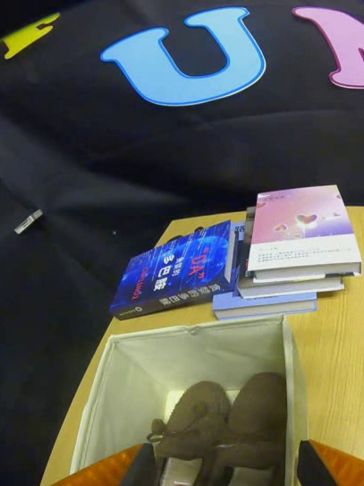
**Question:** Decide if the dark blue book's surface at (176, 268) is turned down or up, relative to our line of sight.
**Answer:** up

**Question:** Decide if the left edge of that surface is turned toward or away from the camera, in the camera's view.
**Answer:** away

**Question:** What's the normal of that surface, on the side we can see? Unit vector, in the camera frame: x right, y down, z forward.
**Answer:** (-0.56, -0.69, -0.45)

